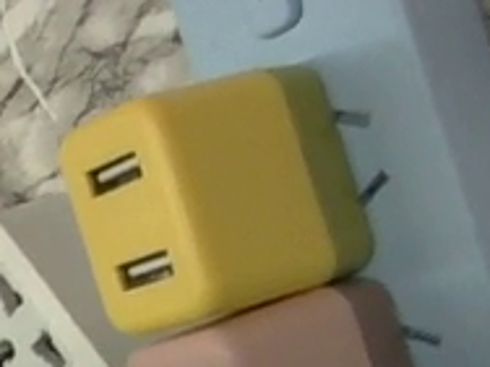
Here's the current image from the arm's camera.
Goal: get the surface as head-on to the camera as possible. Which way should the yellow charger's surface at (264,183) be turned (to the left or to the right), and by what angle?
Turn it left by 50°
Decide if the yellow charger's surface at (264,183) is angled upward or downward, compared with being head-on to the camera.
Up
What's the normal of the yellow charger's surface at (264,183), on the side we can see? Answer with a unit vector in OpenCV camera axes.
(0.72, -0.31, -0.62)
